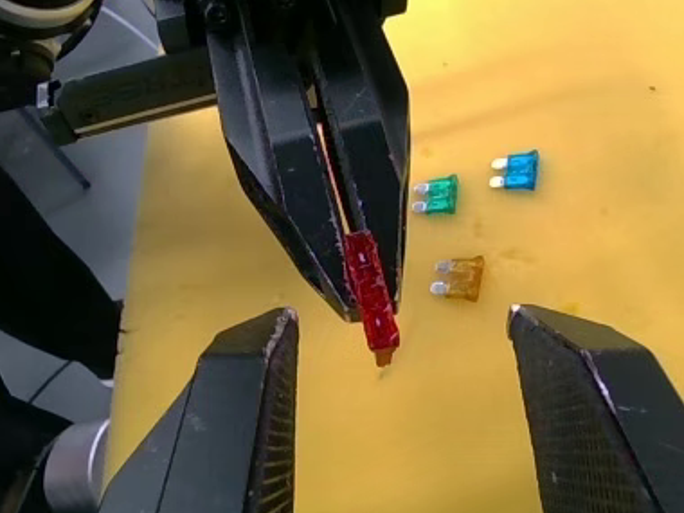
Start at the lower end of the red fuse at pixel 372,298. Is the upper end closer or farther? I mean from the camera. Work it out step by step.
Ends: upper 354,232; lower 390,364
Axis, lower to upper (right, down, forward): [-0.24, -0.92, 0.30]
Result: farther
